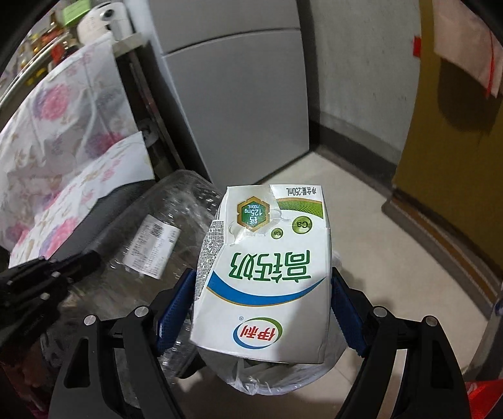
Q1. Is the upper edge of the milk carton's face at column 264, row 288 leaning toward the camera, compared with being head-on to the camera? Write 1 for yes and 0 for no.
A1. 0

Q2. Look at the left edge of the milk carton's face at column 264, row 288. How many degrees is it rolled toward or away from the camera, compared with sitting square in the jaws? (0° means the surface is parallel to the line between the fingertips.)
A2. away by 9°

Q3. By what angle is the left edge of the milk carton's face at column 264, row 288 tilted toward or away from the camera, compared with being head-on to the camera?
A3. away by 8°

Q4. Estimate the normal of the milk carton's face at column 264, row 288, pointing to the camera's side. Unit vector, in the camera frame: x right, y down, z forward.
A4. [-0.18, -0.67, -0.72]

